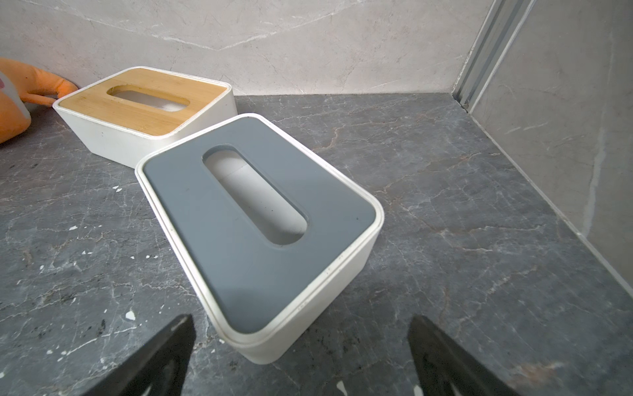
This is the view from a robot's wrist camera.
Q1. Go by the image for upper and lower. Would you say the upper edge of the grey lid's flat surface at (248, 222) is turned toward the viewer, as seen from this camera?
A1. no

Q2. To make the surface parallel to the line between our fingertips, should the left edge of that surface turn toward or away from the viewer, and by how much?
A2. turn it 1 deg toward the viewer

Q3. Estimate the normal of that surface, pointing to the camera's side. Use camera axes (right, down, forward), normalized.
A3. x=0.03, y=-0.67, z=-0.74

